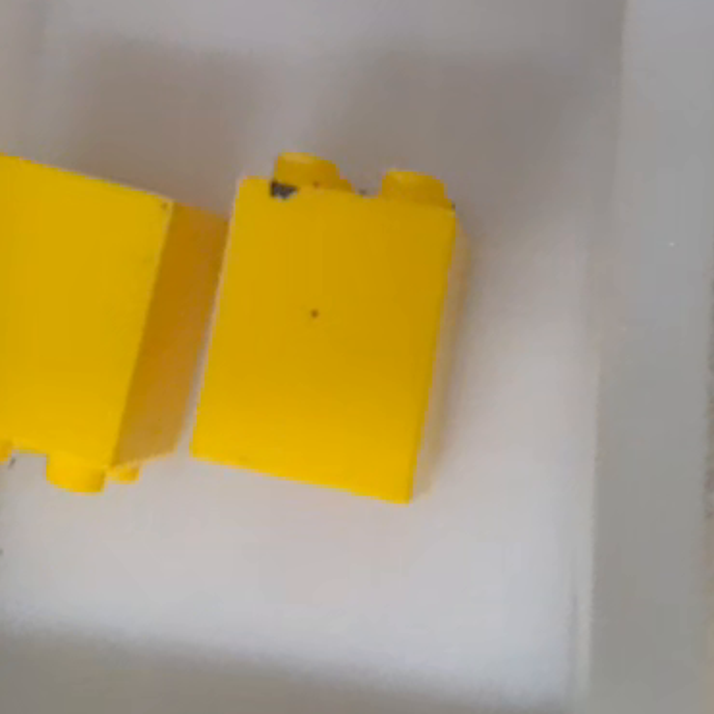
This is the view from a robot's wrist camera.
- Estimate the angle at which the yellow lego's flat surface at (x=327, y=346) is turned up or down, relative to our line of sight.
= 2 degrees up
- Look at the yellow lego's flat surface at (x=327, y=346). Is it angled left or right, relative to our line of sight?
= left
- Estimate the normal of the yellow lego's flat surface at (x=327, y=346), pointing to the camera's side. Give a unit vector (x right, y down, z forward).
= x=-0.16, y=-0.03, z=-0.99
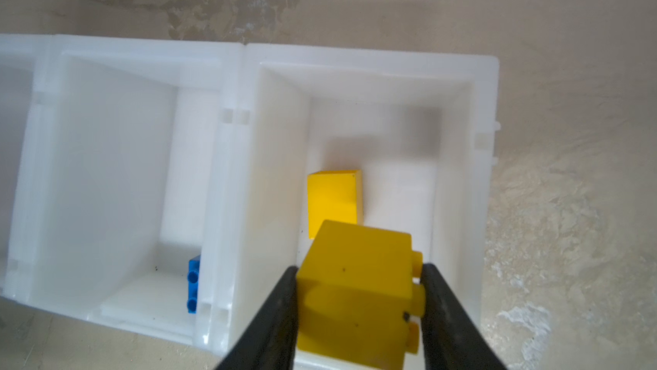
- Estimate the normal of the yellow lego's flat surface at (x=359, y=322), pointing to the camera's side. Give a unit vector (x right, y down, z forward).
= x=-0.27, y=0.30, z=-0.92
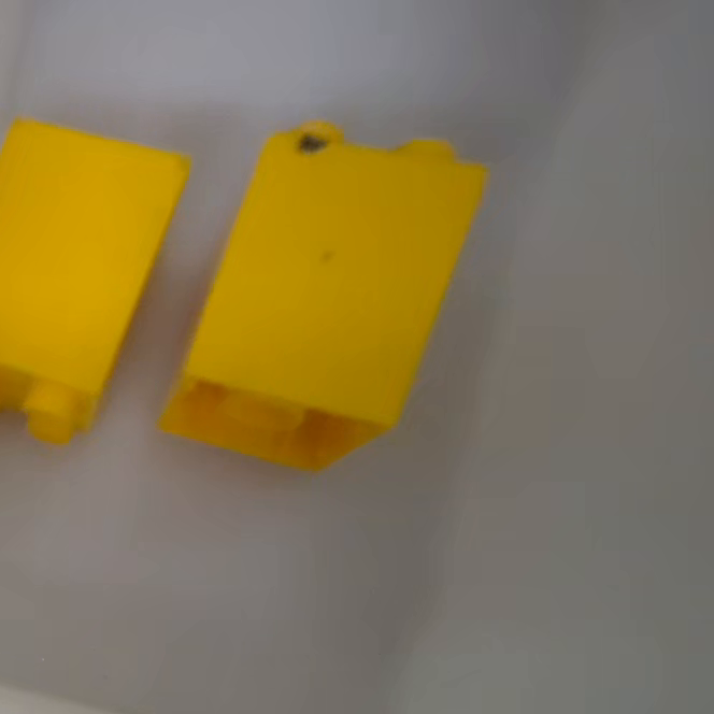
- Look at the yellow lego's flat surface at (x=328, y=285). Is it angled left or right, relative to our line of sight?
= right
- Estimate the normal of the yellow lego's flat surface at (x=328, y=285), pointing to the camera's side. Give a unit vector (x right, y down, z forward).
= x=0.30, y=-0.30, z=-0.90
